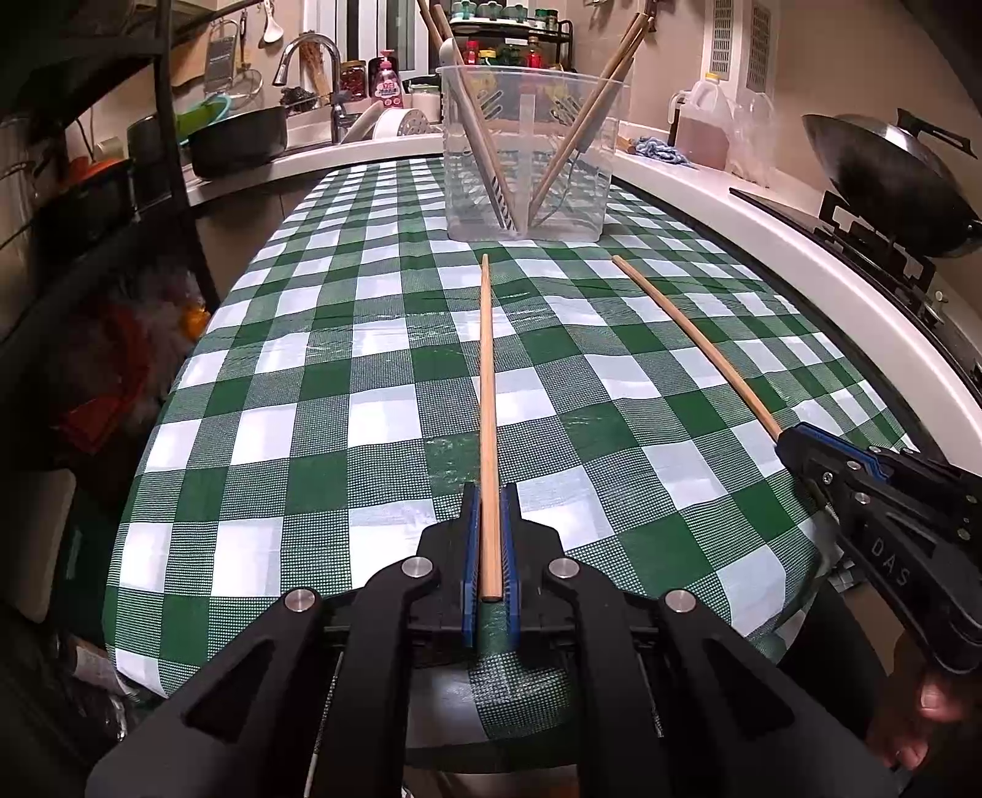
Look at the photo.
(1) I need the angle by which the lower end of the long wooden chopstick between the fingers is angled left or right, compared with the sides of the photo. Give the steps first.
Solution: Ends: lower (491, 601); upper (485, 254)
Result: right by 1 degree
